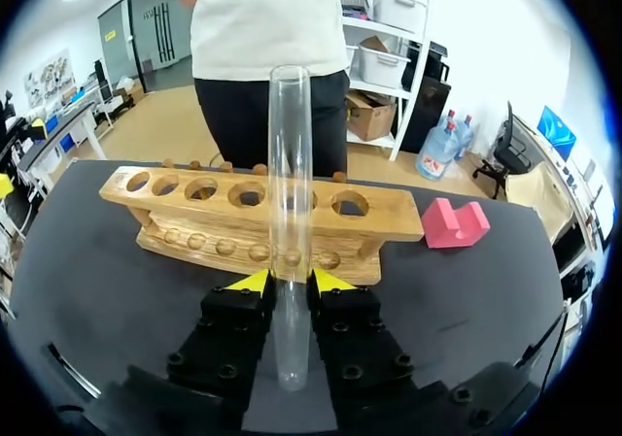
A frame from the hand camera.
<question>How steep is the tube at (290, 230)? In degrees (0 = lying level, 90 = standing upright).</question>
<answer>37°</answer>
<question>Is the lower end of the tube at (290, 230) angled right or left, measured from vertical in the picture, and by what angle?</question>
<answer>right by 1°</answer>
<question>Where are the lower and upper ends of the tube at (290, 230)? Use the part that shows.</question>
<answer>(295, 390) and (289, 66)</answer>
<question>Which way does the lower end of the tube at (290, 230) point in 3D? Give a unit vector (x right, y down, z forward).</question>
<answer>(0.02, 1.00, 0.02)</answer>
